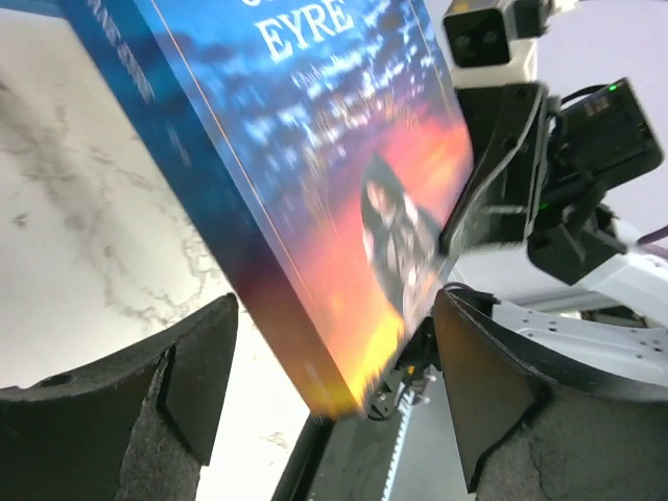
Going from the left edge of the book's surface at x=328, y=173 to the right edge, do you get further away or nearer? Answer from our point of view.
further away
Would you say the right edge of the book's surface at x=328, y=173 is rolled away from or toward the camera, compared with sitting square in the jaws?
away
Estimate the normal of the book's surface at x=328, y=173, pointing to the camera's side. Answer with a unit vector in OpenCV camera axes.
x=0.76, y=-0.02, z=-0.65
